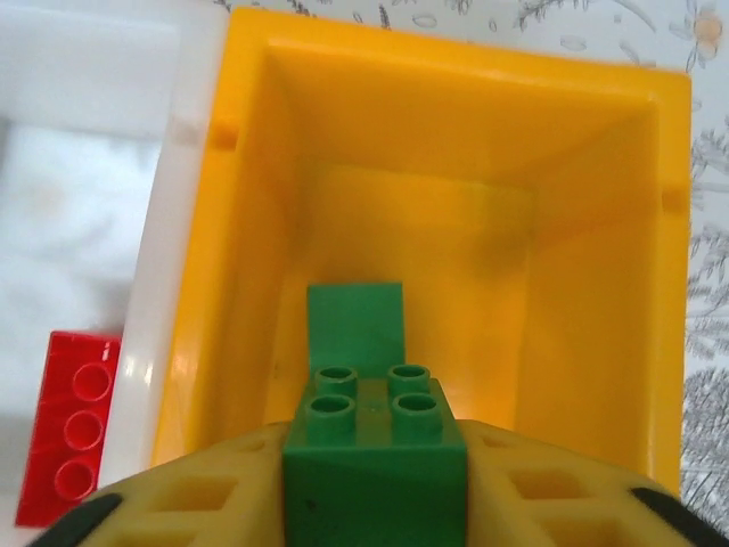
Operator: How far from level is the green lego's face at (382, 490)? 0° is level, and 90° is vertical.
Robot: 13°.
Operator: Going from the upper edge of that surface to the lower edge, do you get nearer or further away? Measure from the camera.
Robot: Further away.
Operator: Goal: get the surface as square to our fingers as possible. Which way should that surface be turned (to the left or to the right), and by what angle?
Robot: 0°.
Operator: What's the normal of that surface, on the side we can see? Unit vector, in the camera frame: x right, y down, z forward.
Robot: x=-0.01, y=0.10, z=-1.00
